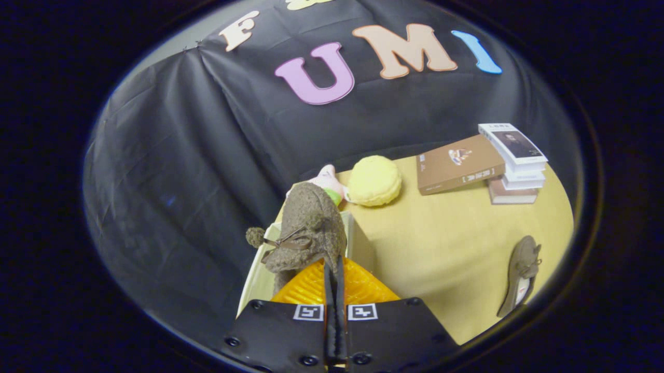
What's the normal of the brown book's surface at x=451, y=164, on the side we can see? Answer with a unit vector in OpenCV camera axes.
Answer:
(-0.65, -0.64, -0.41)
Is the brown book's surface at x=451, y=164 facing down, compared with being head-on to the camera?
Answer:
No
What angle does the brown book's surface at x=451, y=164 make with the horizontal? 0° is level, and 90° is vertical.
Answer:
17°
